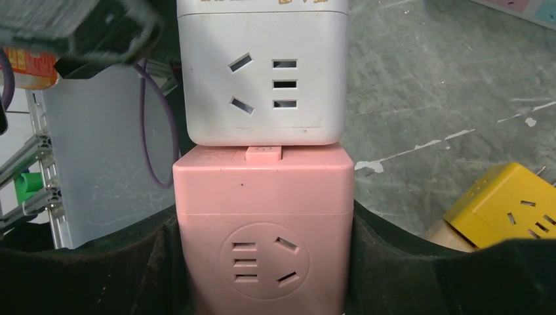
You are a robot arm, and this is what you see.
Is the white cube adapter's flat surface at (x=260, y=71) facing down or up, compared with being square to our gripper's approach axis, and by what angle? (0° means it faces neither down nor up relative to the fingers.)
38° up
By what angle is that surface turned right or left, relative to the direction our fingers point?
1° right
